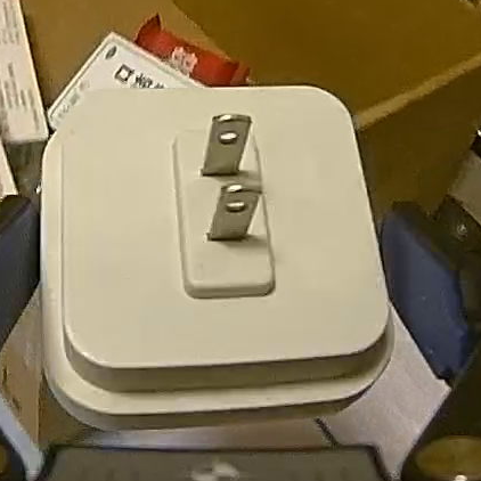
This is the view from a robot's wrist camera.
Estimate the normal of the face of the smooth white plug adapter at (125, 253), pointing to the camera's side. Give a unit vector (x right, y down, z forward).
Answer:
x=0.13, y=-0.48, z=-0.87
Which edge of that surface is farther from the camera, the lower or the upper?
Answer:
The upper edge
